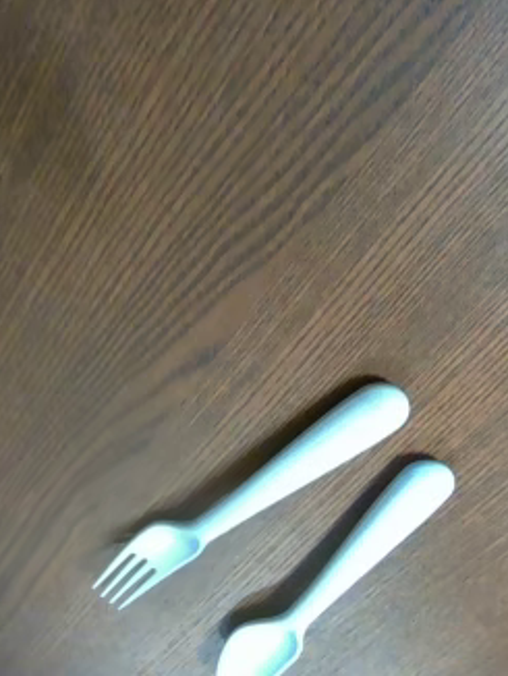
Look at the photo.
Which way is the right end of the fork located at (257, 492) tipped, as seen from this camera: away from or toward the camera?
Toward
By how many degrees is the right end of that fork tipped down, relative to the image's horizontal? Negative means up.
-33
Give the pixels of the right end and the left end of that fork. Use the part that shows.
(405, 395) and (98, 595)
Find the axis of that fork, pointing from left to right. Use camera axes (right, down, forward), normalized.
x=0.73, y=-0.56, z=-0.40
